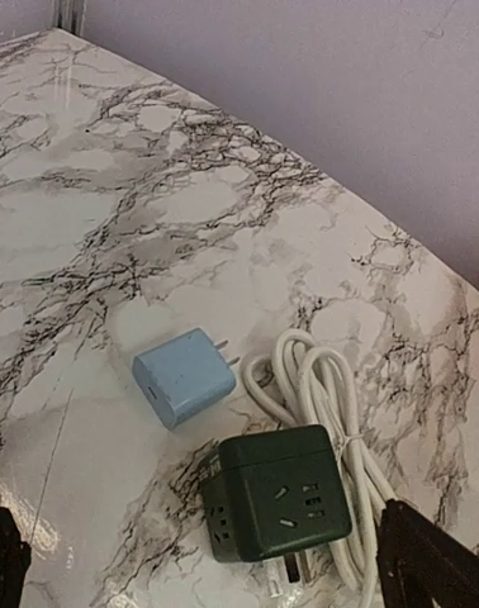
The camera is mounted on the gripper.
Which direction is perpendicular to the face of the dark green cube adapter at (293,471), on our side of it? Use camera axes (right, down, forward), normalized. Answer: [0.29, -0.54, -0.79]
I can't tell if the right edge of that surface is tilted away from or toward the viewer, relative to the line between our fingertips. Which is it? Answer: Away from the viewer
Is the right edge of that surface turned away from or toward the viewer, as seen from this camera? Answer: Away from the viewer
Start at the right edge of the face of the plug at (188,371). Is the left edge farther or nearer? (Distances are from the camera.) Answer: Nearer
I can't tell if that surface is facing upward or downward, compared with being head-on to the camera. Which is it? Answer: Upward
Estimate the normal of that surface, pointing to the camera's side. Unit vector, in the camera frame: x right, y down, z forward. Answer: [0.32, -0.54, -0.78]
